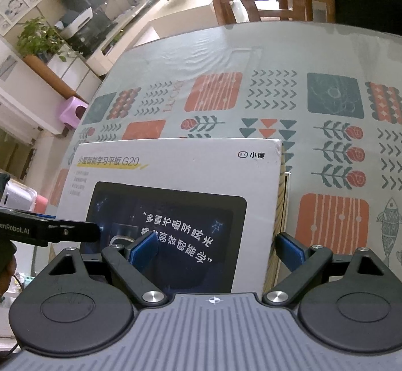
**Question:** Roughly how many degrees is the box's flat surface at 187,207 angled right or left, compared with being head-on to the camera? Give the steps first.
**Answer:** Normal (right, down, forward): [-0.38, -0.27, -0.88]
Result: left by 27°

